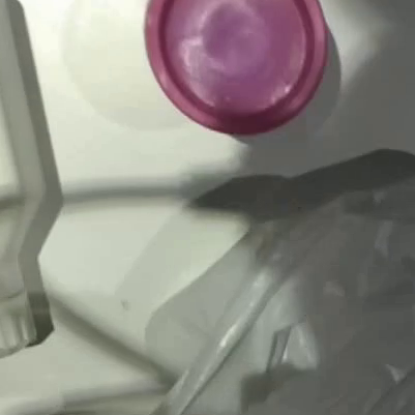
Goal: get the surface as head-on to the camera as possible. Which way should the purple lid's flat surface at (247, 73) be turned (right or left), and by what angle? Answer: turn it 4 deg left
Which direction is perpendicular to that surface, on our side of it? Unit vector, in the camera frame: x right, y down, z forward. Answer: (0.02, 0.17, -0.99)
